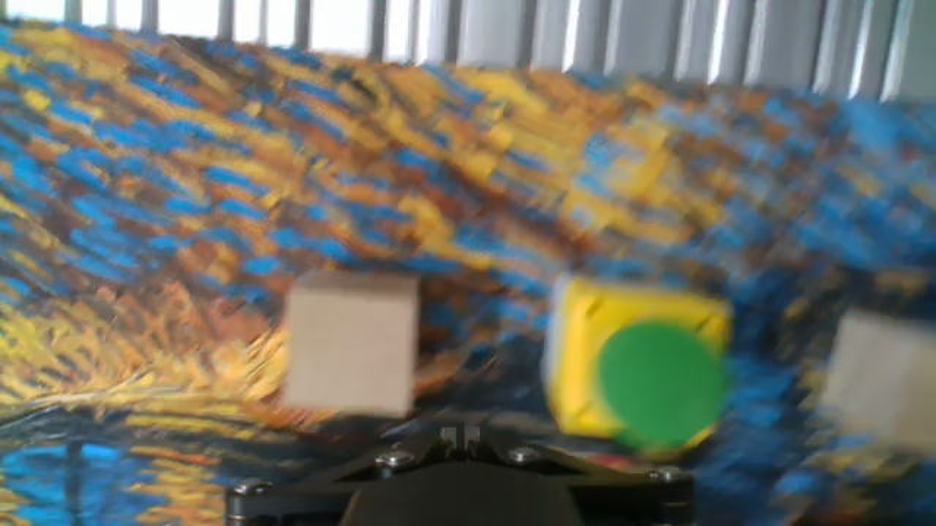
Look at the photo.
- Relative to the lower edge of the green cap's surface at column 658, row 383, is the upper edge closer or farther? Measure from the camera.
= Closer.
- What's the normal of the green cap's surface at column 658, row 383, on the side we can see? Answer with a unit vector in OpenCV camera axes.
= [0.01, 0.15, -0.99]
